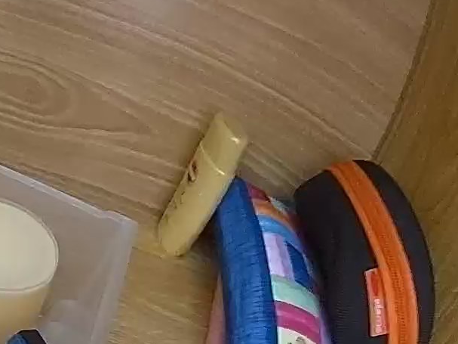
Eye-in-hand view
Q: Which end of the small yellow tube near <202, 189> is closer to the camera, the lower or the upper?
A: Upper.
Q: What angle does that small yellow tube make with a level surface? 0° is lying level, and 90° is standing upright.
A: 88°.
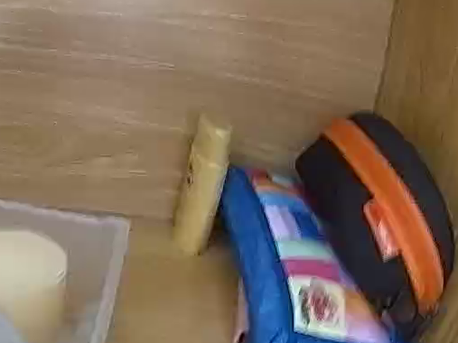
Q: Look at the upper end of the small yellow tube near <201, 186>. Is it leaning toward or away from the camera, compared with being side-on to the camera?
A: Toward.
